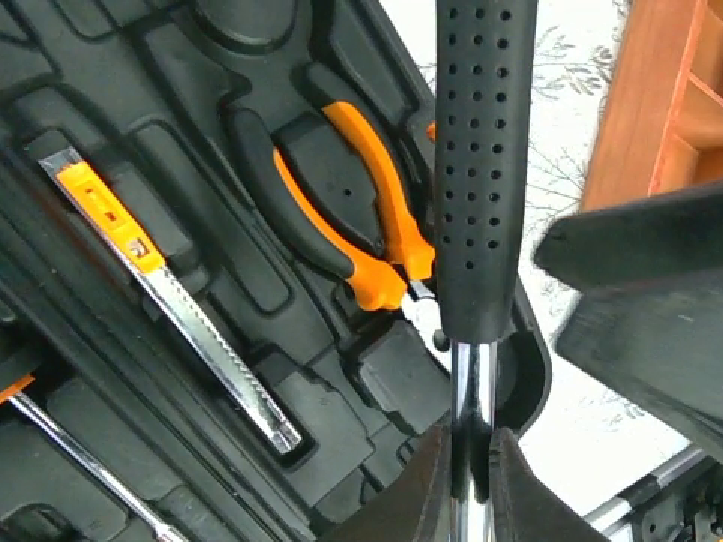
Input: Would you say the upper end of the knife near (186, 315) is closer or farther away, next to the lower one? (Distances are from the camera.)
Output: Closer.
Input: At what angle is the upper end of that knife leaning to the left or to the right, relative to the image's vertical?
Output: To the left by 39°.
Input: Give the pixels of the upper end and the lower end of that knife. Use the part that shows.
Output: (55, 151) and (294, 450)
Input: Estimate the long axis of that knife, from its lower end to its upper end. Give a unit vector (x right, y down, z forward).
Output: (-0.50, -0.83, -0.23)
